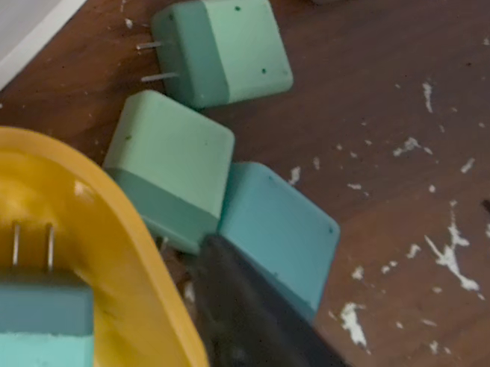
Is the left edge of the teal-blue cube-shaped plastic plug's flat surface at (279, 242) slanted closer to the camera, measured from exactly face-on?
Yep
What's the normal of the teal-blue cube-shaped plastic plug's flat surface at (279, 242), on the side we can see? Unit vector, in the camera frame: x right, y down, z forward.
x=0.55, y=-0.04, z=-0.83
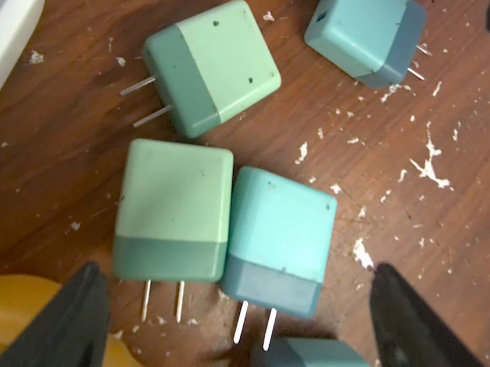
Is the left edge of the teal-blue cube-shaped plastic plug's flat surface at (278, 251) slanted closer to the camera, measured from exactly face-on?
Yep
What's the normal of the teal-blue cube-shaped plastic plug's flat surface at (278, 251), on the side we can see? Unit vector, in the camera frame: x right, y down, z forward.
x=0.34, y=0.10, z=-0.94
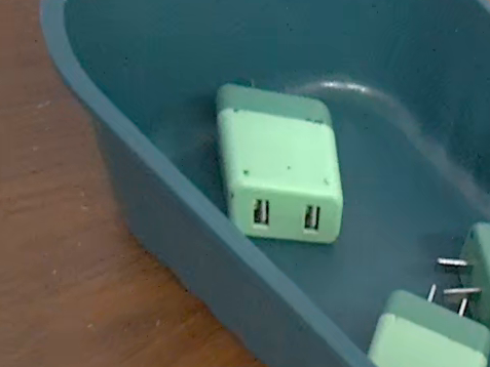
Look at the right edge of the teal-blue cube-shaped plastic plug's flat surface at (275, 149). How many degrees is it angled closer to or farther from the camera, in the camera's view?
5° farther from the camera
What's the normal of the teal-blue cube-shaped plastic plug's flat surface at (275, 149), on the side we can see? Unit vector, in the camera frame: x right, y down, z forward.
x=0.03, y=-0.62, z=-0.78
